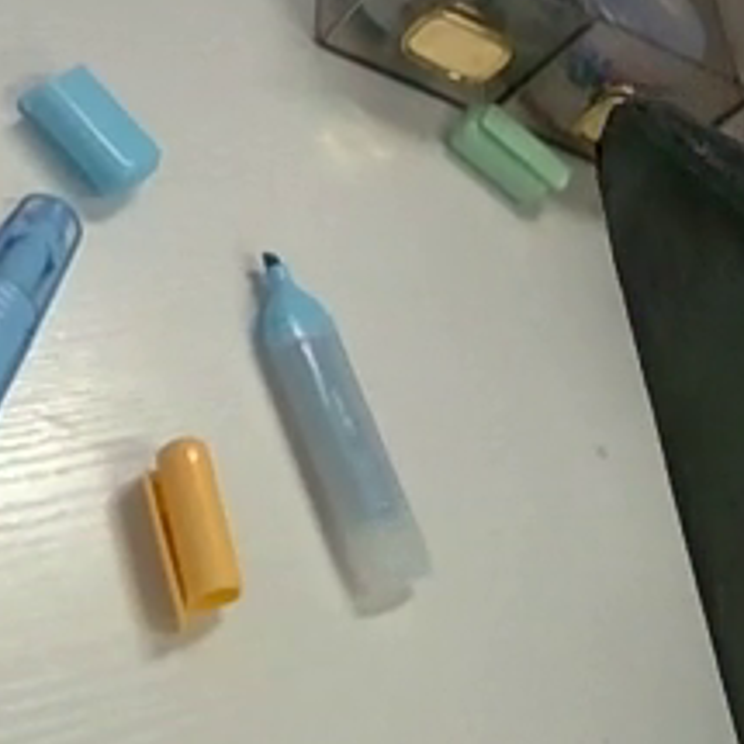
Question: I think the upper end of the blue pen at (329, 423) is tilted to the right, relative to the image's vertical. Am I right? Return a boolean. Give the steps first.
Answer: Ends: upper (261, 257); lower (401, 601)
Result: False

